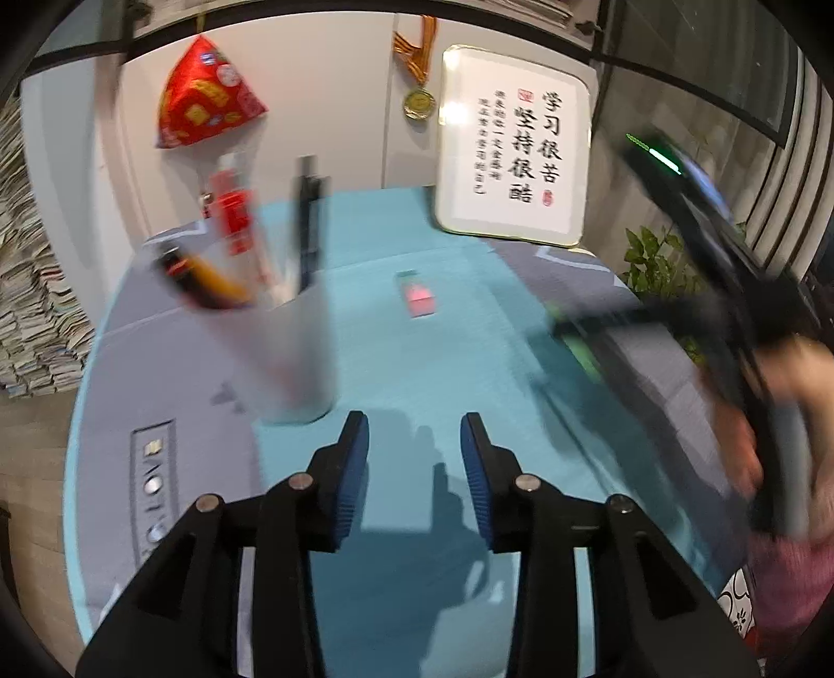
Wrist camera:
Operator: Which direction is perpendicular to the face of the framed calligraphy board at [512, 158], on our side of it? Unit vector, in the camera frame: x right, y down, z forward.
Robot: (0.08, 0.38, -0.92)
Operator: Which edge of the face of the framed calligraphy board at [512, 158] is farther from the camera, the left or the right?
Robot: Right
